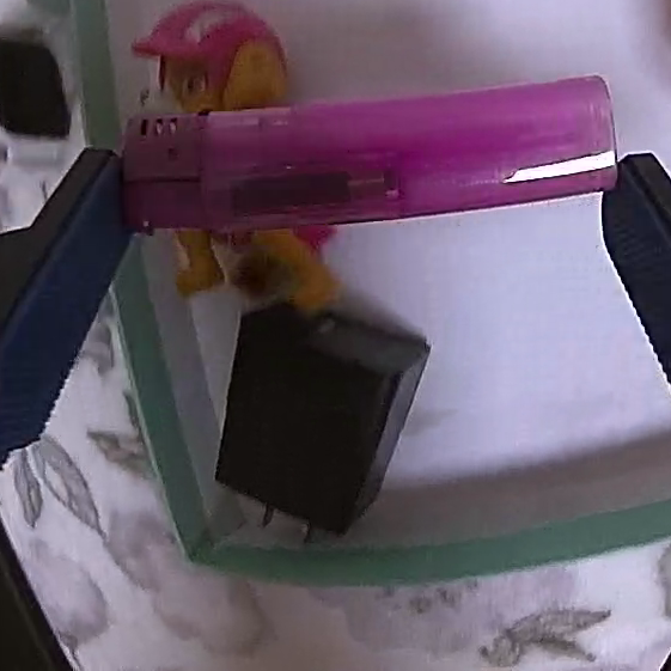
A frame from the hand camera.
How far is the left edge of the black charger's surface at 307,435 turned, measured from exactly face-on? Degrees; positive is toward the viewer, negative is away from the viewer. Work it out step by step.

Normal (right, down, forward): x=-0.41, y=0.23, z=-0.88
Result: -28

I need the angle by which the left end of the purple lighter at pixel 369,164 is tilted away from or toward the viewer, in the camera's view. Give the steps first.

Ends: left 121,175; right 616,136
Axis, right to left (right, down, forward): x=-0.99, y=0.06, z=0.09
Result: away by 2°

